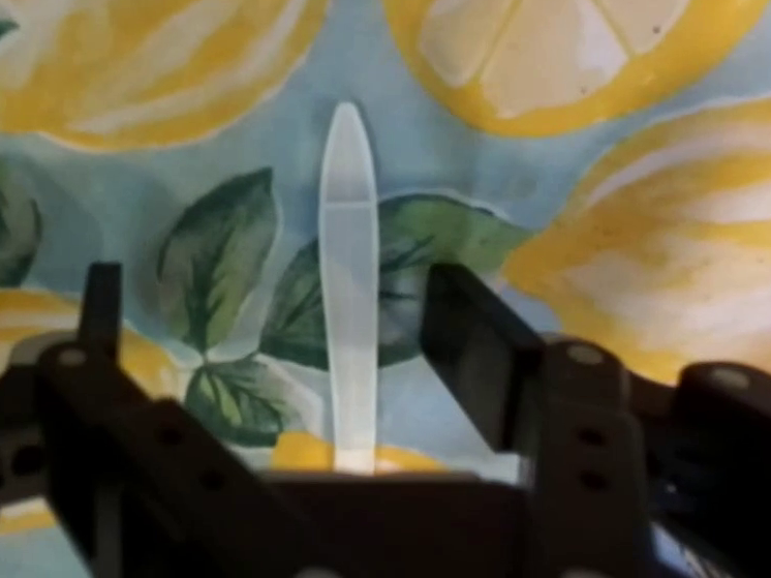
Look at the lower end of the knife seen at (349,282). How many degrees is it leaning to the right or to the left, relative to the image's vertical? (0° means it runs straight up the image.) right by 2°
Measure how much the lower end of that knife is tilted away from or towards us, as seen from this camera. away by 24°
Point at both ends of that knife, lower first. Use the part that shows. (355,472) and (344,102)
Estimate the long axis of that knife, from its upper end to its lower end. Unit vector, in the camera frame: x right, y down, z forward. x=0.00, y=0.92, z=0.40
